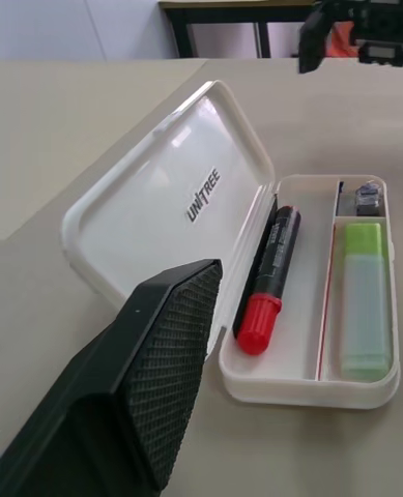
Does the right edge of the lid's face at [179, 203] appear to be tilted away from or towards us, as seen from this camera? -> away from us
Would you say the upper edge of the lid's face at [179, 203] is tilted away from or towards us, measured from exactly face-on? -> away from us
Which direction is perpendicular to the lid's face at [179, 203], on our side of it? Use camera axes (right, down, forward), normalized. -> (0.75, -0.30, -0.58)
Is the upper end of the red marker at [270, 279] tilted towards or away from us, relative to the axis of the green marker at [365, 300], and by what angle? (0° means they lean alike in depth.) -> 0°
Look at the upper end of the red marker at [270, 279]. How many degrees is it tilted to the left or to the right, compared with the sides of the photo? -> to the right by 15°
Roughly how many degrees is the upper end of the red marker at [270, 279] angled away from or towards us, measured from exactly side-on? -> away from us by 45°
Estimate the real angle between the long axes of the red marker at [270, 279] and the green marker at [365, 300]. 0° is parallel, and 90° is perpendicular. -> 2°
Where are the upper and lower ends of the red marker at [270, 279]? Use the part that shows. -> [290, 207] and [250, 354]
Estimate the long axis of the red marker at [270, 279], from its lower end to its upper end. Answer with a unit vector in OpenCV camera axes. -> (0.30, -0.66, 0.69)
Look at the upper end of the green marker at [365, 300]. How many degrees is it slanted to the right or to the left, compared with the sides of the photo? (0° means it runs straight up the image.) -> to the left by 1°
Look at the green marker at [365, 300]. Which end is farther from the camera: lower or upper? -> the upper end
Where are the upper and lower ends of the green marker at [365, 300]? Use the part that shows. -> [364, 223] and [365, 381]
